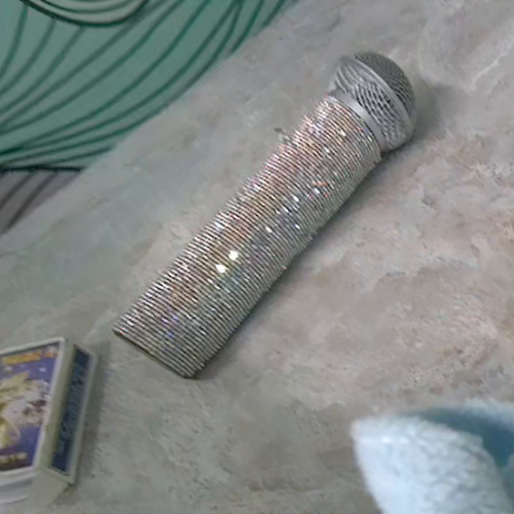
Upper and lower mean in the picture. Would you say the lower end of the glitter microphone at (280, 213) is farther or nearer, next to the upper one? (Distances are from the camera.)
Nearer

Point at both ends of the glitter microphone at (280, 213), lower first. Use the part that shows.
(154, 360) and (402, 70)

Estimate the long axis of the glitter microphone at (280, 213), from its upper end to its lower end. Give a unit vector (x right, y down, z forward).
(-0.62, 0.75, -0.21)

